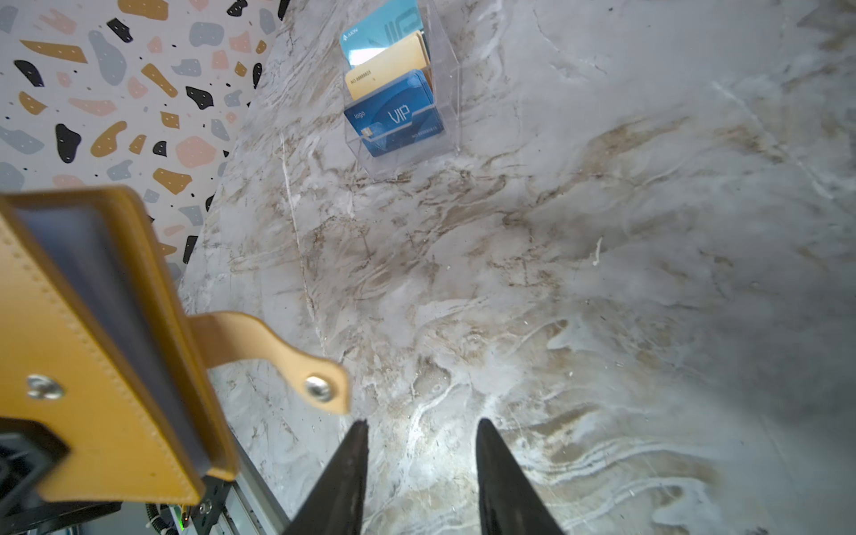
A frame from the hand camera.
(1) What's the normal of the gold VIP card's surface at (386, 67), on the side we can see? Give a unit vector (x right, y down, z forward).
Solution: x=-0.45, y=0.30, z=-0.84
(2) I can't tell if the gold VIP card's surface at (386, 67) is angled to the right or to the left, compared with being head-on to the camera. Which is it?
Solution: left
